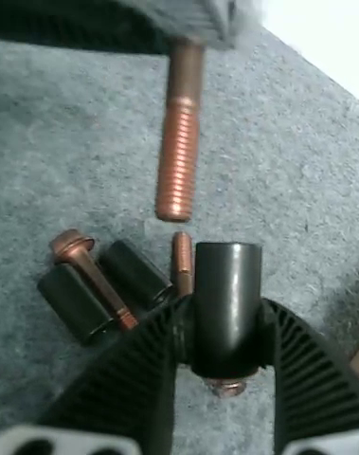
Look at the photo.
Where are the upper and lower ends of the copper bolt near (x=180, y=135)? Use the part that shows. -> (x=189, y=40) and (x=173, y=221)
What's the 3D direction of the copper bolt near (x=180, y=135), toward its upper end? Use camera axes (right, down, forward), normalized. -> [0.09, -0.99, 0.06]
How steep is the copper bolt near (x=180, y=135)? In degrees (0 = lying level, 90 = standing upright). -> 35 degrees.
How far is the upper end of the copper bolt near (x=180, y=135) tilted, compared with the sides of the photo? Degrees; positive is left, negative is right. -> -5
